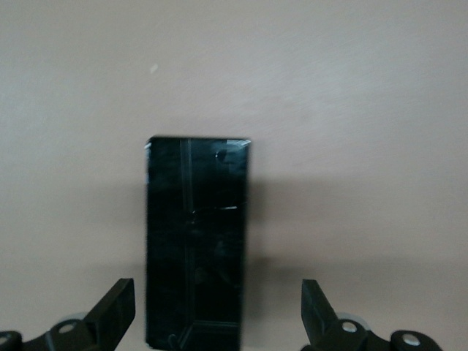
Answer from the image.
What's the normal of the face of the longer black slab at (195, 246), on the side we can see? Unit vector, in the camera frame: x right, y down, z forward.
[-0.09, 0.07, -0.99]
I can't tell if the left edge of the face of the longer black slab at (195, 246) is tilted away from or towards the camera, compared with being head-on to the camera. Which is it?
away
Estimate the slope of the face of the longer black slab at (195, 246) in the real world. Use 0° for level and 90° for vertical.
1 degree
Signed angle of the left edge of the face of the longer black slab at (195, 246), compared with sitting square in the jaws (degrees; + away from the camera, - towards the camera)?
4
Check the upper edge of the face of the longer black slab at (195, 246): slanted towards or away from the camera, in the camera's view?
towards
